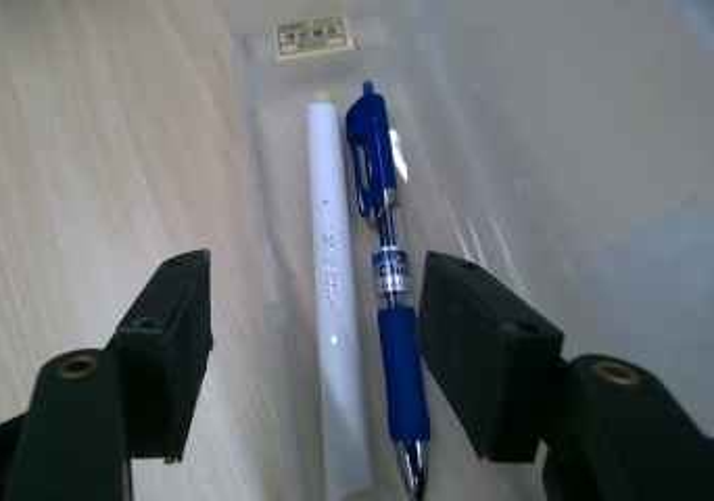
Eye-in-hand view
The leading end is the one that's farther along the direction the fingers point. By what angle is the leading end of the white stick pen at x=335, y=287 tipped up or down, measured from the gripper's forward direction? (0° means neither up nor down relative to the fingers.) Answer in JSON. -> {"direction": "up", "degrees": 50}
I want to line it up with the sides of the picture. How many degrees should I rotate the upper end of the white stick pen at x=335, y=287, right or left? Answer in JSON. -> {"turn": "right", "degrees": 4}
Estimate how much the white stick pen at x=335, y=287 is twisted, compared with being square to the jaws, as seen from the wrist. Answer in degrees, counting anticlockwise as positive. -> 1
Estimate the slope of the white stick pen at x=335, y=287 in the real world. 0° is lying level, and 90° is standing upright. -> 2°.
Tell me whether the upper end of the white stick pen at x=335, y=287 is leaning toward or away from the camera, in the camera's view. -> Away.
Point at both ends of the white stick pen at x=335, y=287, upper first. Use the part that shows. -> x=321, y=90 and x=349, y=500
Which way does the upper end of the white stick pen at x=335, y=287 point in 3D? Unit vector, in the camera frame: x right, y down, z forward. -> (-0.08, -0.92, 0.37)
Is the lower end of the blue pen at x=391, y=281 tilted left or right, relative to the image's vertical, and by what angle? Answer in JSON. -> {"direction": "right", "degrees": 8}
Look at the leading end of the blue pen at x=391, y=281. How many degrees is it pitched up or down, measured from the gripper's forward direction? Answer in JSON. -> {"direction": "up", "degrees": 48}
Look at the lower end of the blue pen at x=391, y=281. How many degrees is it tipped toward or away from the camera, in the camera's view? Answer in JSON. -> {"direction": "toward", "degrees": 23}
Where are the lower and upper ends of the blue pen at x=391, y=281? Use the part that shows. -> x=422, y=497 and x=362, y=83
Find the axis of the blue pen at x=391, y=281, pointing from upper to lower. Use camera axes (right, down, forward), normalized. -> (0.10, 0.91, -0.40)
